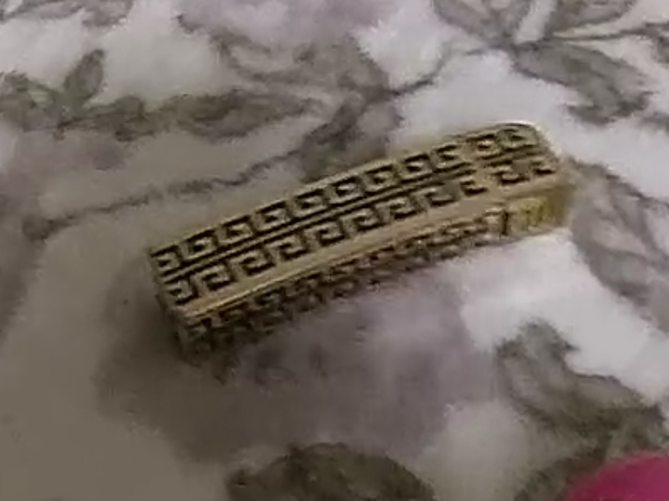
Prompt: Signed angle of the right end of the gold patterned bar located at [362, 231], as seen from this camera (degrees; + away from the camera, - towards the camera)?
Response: 13

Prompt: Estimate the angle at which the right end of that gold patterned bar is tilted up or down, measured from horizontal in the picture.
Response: up by 20 deg

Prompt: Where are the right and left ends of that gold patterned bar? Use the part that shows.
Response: [566, 164] and [162, 312]

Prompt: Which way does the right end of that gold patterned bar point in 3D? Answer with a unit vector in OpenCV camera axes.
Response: (0.92, -0.35, 0.19)

